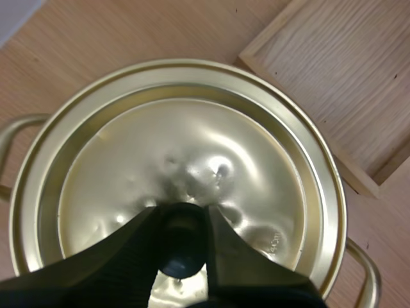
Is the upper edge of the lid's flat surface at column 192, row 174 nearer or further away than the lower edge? Nearer
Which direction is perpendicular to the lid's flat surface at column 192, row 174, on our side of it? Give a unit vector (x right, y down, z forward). (0.02, 0.07, -1.00)
